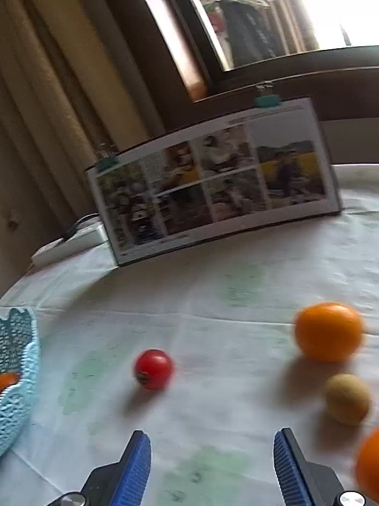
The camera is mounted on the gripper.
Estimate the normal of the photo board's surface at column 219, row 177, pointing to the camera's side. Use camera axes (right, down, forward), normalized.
x=-0.27, y=0.21, z=-0.94
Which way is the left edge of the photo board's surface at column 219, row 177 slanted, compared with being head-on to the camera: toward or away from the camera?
Away from the camera.
